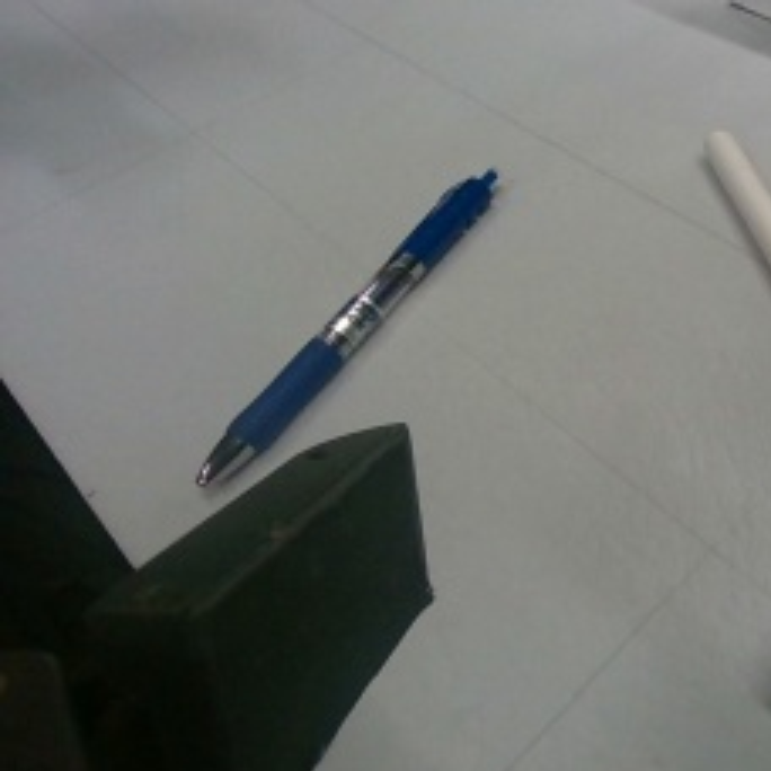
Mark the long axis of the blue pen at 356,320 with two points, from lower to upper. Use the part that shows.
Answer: 204,487 and 493,172
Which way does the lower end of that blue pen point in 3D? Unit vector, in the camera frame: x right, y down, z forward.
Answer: [-0.58, 0.75, -0.32]
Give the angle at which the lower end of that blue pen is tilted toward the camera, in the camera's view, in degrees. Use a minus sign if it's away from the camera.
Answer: 23
